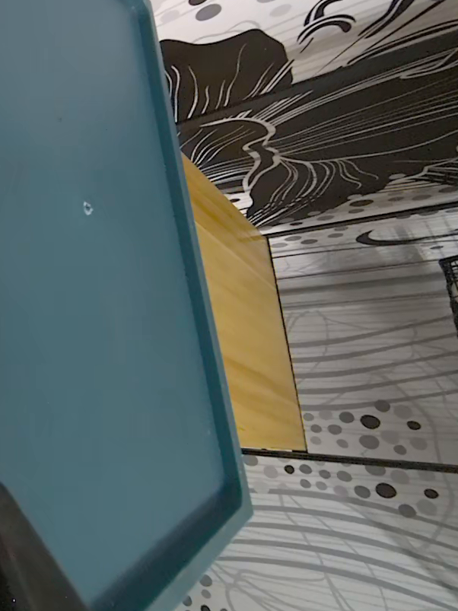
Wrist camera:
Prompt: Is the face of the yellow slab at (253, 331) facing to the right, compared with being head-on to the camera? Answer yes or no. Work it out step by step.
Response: Normal (right, down, forward): (0.96, -0.16, -0.23)
Result: yes

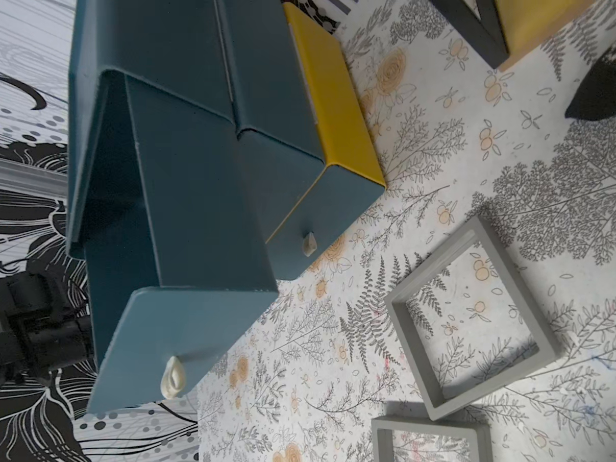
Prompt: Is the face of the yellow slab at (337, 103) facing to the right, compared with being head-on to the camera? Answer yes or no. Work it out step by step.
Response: Normal (right, down, forward): (0.55, -0.54, -0.64)
Result: yes

